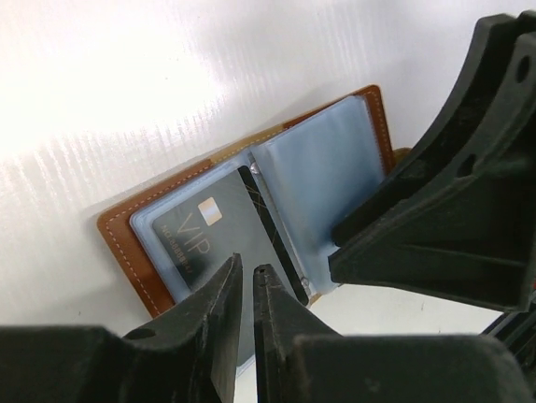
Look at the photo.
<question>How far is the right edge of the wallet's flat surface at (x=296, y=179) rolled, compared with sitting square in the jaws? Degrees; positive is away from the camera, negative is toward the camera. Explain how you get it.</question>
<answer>Normal (right, down, forward): x=0.48, y=0.09, z=-0.87
Line between the fingertips: x=1.00, y=0.00, z=0.01
Result: 28</answer>
